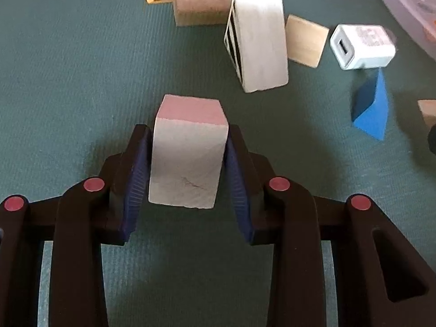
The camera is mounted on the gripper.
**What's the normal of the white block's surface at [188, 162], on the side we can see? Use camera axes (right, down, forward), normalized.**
(0.03, 0.45, -0.89)

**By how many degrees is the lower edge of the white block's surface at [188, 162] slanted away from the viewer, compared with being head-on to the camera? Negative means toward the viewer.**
27

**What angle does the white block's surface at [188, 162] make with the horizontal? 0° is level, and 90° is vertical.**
45 degrees

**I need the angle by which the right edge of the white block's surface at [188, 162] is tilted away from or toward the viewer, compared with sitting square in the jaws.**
5 degrees toward

